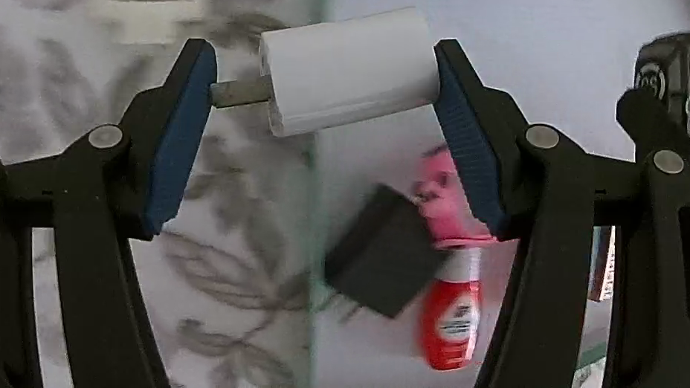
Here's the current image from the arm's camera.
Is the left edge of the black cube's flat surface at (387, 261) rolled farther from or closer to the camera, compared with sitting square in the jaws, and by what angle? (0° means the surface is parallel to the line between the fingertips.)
Closer by 4 degrees
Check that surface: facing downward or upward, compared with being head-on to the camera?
Down
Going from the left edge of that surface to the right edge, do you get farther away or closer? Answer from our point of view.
Farther away
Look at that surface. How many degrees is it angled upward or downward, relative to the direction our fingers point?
Up by 35 degrees
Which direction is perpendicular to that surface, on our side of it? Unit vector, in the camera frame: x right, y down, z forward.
[0.14, 0.23, -0.96]
